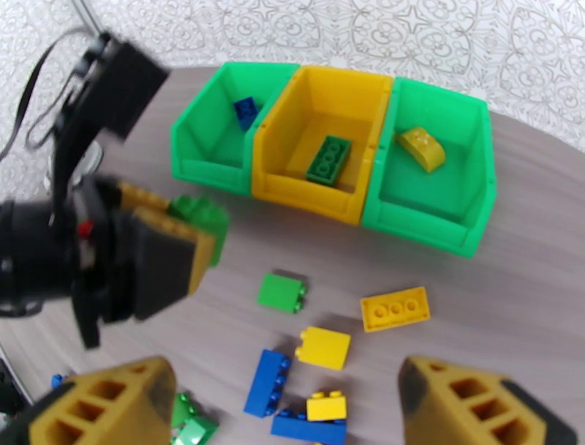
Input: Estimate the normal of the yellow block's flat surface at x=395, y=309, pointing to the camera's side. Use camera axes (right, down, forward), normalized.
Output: (-0.22, -0.42, -0.88)
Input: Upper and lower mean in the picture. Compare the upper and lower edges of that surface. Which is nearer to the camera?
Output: the lower edge
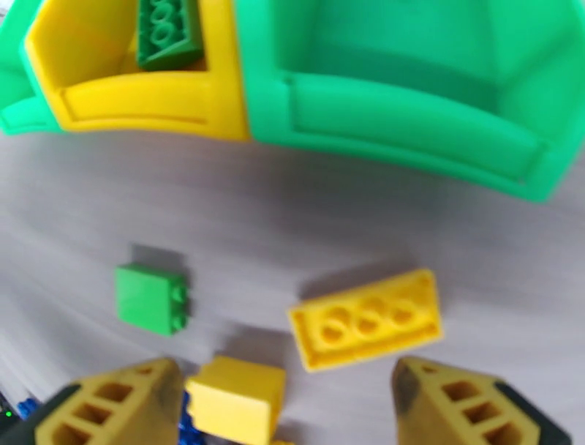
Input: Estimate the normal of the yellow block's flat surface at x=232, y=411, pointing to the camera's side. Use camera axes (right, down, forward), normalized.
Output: (-0.19, 0.04, -0.98)
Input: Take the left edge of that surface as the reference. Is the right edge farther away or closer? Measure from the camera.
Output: closer
